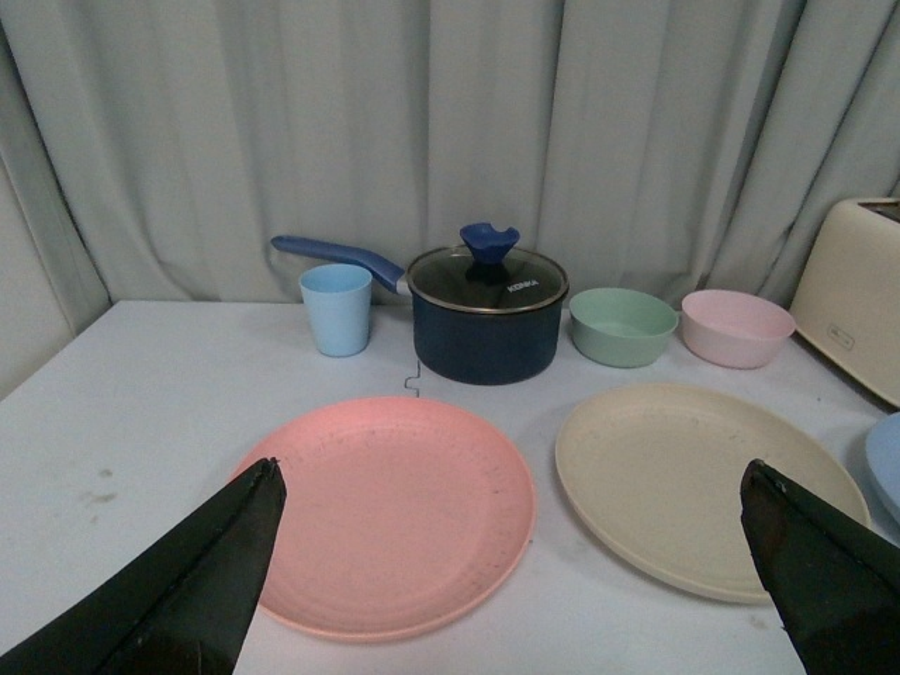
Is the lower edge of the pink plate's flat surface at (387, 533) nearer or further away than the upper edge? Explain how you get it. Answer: Normal (right, down, forward): [0.00, -0.86, -0.50]
Result: Nearer.
